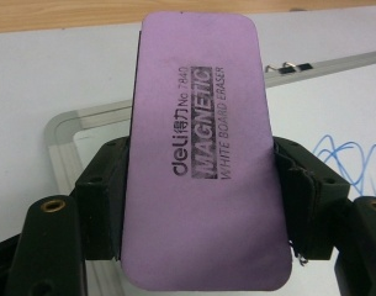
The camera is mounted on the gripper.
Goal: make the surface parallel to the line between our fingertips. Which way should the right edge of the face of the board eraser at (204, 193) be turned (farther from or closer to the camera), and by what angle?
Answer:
Turn it 4 degrees closer to the camera.
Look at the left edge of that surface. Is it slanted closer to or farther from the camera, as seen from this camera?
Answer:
Closer.
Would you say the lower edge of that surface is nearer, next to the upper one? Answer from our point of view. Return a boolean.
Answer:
True
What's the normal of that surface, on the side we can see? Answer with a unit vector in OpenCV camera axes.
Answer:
x=0.12, y=-0.30, z=-0.95
